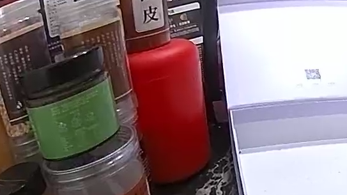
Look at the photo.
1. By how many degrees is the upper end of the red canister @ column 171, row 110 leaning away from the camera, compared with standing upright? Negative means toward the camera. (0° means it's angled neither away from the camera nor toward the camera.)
4
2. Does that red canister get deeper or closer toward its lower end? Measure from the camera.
deeper
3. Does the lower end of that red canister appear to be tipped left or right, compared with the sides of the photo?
right
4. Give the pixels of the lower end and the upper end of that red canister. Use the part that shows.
column 182, row 180 and column 162, row 41
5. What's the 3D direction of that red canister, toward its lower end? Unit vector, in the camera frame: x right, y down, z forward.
x=0.16, y=0.96, z=0.25
